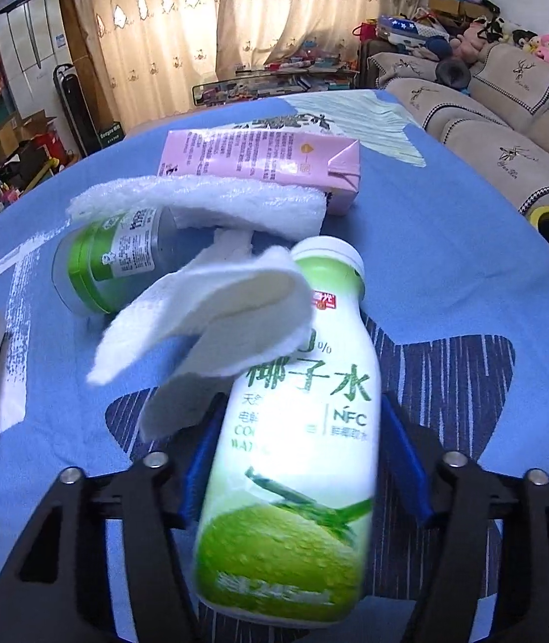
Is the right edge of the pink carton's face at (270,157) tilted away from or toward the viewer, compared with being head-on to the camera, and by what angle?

2 degrees toward

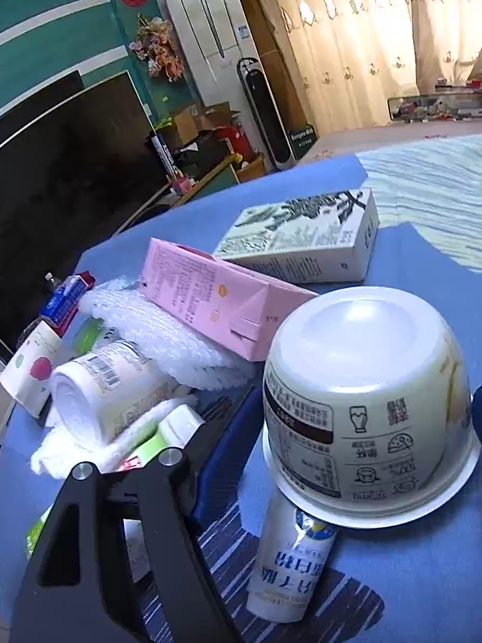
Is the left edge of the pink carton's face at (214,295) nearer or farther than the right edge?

farther

